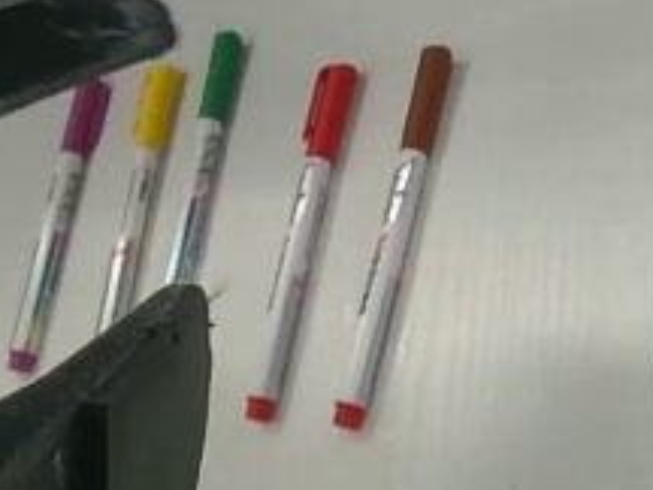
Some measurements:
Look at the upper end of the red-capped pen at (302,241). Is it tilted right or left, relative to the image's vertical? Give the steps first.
Ends: upper (339,62); lower (264,422)
Result: right
